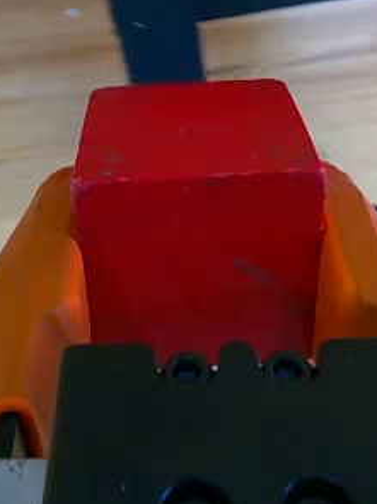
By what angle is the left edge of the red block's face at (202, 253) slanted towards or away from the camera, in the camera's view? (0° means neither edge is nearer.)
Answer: 6° towards
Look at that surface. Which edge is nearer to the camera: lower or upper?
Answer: Upper
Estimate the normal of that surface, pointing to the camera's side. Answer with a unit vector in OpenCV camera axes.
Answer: (0.07, 0.58, -0.81)
